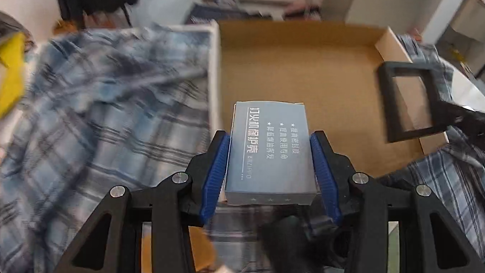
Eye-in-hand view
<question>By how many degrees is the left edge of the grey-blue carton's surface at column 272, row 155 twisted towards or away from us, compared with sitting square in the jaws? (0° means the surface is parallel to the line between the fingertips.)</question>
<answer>towards us by 2 degrees</answer>
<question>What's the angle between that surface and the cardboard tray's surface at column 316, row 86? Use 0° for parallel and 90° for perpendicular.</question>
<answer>18 degrees</answer>
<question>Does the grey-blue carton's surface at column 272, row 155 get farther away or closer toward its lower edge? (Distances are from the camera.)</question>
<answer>closer</answer>
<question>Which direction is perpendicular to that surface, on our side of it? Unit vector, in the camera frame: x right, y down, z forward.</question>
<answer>x=-0.05, y=-0.63, z=-0.78</answer>
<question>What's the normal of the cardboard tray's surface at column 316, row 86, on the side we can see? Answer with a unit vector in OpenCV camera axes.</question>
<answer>x=0.05, y=-0.36, z=-0.93</answer>
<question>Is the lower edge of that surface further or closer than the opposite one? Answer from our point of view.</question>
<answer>closer</answer>
